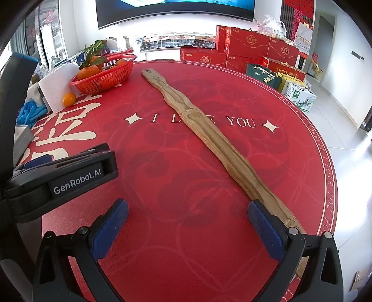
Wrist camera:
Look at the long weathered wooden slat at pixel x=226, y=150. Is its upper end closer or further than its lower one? further
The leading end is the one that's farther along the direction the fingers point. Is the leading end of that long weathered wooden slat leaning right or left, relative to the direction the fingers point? left
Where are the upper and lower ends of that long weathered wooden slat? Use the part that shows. x=141, y=71 and x=298, y=240
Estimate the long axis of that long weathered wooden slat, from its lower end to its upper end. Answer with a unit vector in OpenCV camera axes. x=-0.51, y=-0.67, z=0.54
